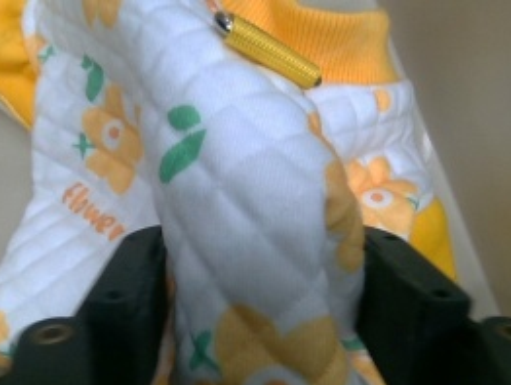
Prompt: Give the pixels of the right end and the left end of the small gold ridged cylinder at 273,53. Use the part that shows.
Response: 320,81 and 224,25

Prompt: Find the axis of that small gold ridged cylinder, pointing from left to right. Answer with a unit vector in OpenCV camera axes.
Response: (0.87, 0.49, 0.10)

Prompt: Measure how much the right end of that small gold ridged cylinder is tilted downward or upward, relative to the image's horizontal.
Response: Down by 30 degrees

